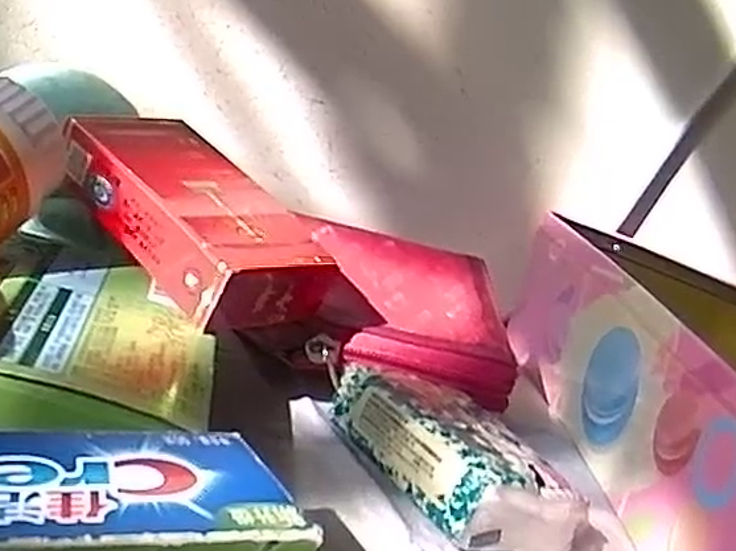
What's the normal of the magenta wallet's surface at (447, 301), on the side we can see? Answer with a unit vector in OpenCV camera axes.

[0.31, -0.74, -0.60]

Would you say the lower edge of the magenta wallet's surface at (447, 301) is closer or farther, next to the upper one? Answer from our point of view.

closer

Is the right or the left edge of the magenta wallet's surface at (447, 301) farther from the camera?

the right edge

